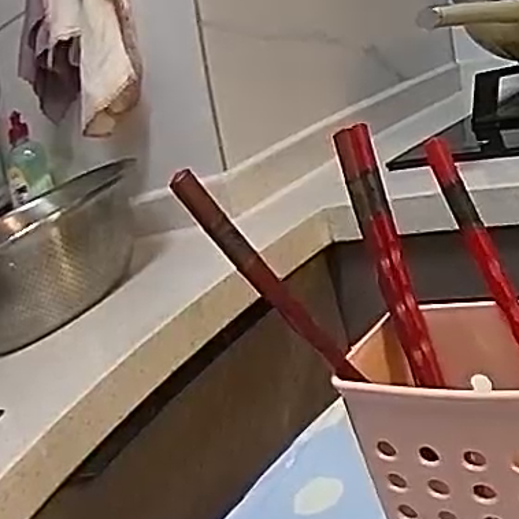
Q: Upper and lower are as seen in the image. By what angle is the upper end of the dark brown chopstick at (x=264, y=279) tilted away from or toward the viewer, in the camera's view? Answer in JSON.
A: {"direction": "toward", "degrees": 18}
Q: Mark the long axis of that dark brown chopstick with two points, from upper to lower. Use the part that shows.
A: (x=175, y=173) and (x=359, y=383)
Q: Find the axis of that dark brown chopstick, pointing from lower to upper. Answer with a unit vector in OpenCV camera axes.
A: x=-0.66, y=-0.70, z=-0.29
